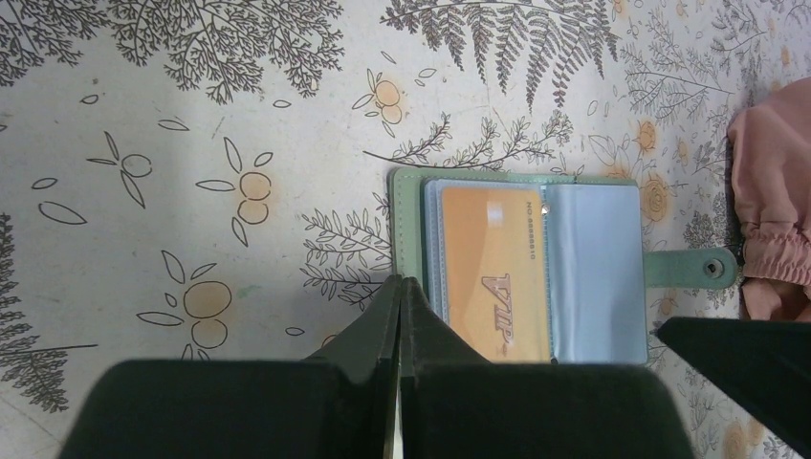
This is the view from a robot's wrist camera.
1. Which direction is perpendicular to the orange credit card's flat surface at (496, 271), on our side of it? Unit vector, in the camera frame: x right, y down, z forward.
(0.48, -0.04, -0.88)
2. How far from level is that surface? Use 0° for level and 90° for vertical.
3°
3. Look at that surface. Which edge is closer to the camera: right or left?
left
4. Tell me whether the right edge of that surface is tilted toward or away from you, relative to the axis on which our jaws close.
away
